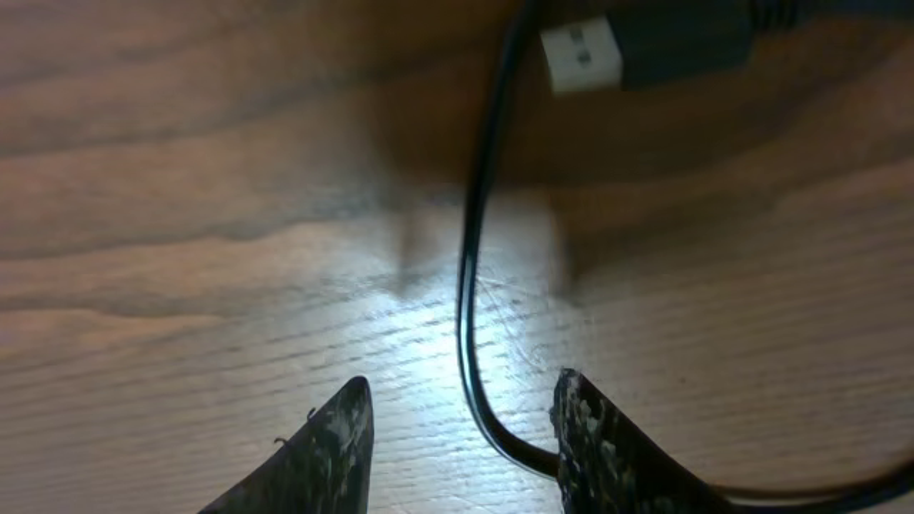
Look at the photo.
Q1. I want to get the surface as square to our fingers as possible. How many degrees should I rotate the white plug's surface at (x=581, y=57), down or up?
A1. 0°.

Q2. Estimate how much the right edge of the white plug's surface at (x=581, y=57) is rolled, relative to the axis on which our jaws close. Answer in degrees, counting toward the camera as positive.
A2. 4

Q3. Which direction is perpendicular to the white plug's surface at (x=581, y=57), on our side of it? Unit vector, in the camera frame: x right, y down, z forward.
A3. x=-0.07, y=0.41, z=-0.91

